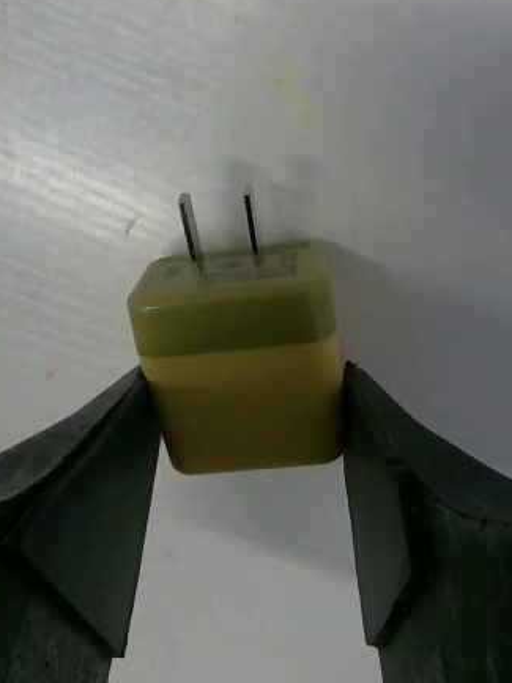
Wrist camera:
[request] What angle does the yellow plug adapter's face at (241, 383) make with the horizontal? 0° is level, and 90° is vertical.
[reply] 3 degrees
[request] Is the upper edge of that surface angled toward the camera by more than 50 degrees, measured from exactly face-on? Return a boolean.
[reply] false
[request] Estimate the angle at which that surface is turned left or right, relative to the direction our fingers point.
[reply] 2 degrees left
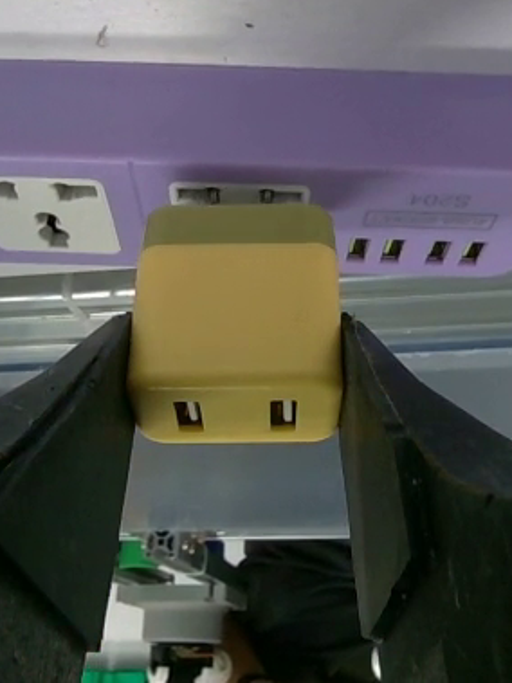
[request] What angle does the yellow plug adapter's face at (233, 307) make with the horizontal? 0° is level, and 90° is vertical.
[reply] 89 degrees
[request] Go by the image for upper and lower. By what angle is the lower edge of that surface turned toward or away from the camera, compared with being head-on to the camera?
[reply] 27 degrees toward the camera
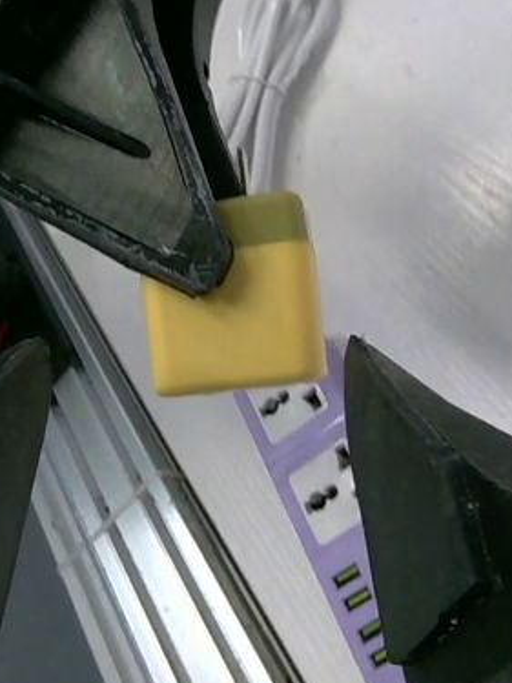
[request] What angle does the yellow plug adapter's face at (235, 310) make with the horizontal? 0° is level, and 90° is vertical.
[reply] 30 degrees
